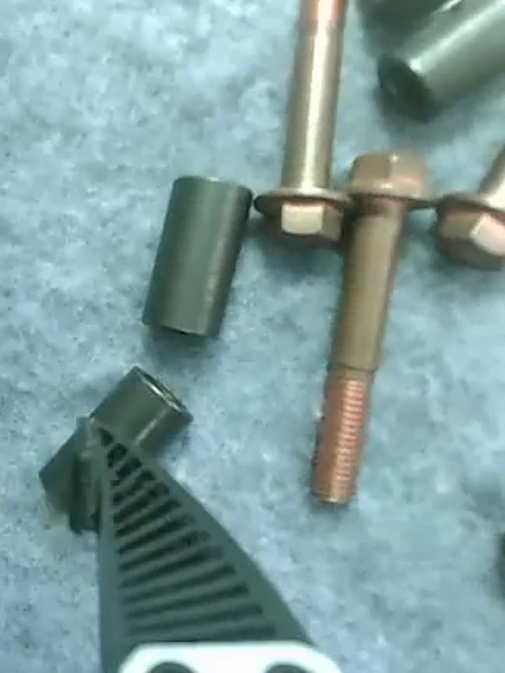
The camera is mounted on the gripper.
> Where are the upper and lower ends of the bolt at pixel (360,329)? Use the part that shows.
(392,152) and (328,503)
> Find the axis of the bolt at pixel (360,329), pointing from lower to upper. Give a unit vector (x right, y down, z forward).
[0.17, -0.98, -0.05]
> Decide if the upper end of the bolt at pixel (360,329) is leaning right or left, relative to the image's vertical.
Right
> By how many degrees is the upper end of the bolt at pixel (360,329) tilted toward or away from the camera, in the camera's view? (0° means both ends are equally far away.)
Toward the camera by 1 deg
